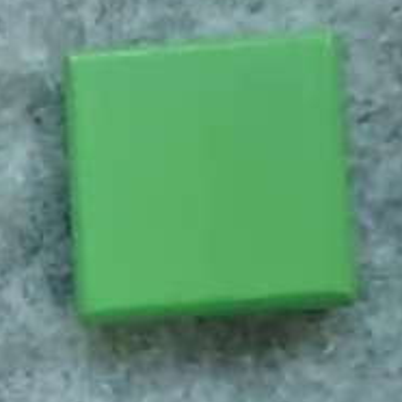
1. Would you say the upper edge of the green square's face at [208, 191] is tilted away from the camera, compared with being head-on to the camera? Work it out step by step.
Normal (right, down, forward): [0.07, -0.19, -0.98]
Result: Yes.
